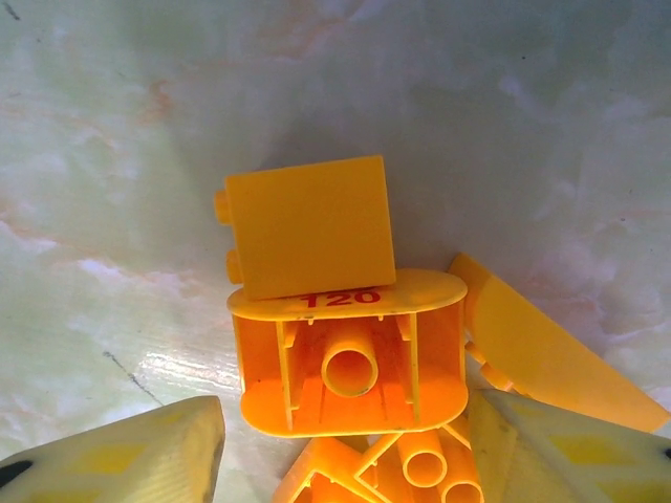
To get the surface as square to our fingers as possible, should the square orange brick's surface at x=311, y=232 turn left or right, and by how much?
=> Turn it right by 1°.
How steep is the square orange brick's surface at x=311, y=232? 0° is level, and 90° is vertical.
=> 2°.
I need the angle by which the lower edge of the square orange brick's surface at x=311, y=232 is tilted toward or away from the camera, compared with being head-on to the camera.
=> Away by 6°.
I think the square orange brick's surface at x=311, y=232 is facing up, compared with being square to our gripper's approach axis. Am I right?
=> Yep.
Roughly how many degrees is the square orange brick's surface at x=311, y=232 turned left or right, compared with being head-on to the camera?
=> Left by 6°.
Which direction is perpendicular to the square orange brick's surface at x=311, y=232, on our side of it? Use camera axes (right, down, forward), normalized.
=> x=-0.04, y=0.16, z=-0.99
